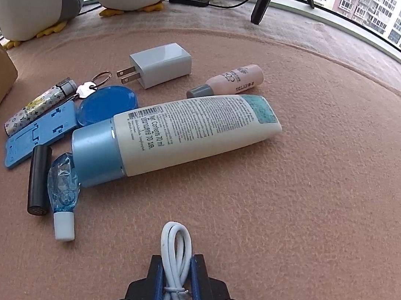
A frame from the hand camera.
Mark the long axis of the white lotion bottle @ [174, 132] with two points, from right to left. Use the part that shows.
[278, 112] and [72, 163]
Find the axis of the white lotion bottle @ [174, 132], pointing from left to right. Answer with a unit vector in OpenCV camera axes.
[0.92, -0.24, 0.30]
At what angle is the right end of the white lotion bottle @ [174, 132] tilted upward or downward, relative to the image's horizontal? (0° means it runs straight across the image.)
Up by 14 deg.
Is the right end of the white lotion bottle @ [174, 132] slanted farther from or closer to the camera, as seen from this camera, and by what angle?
Farther by 16 deg.
